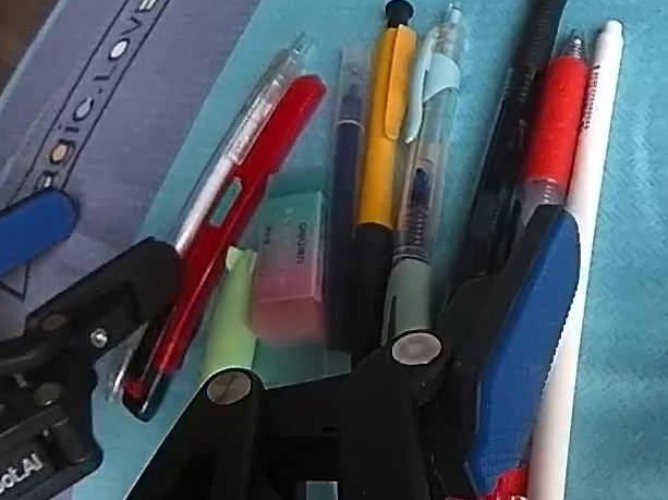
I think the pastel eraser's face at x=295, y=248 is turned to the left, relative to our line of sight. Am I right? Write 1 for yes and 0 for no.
1
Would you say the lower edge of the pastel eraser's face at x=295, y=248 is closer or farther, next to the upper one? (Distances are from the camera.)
Closer.
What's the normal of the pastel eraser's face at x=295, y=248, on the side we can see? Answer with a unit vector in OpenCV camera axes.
(-0.41, -0.47, -0.78)
